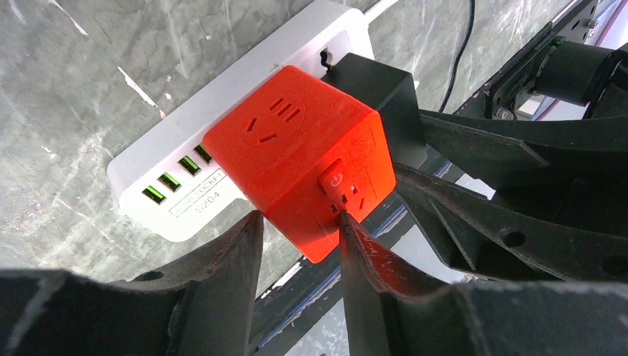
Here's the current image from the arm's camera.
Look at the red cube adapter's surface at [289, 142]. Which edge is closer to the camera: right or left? the right edge
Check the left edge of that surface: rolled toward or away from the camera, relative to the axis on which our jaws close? away from the camera
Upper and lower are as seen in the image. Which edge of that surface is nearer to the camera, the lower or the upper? the lower edge
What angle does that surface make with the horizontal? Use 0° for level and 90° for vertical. 84°
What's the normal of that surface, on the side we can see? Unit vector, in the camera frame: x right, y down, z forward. x=-0.32, y=-0.51, z=-0.80
